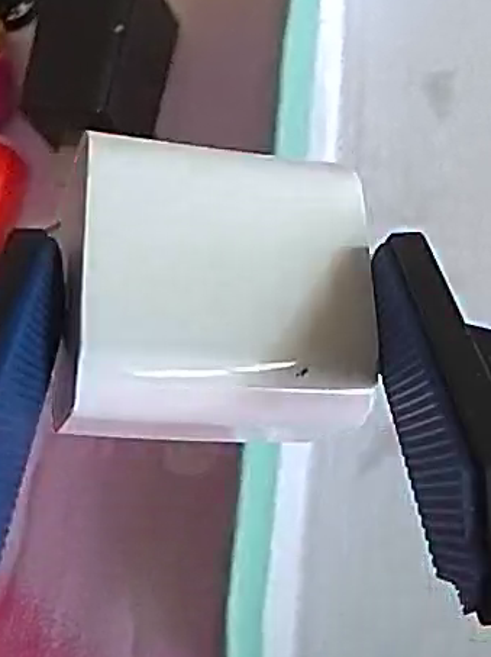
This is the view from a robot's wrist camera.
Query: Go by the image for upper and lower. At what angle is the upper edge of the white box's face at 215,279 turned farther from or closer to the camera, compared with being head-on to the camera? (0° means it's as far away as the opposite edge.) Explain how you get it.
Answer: Normal (right, down, forward): [0.27, -0.19, -0.94]
Result: farther by 14°
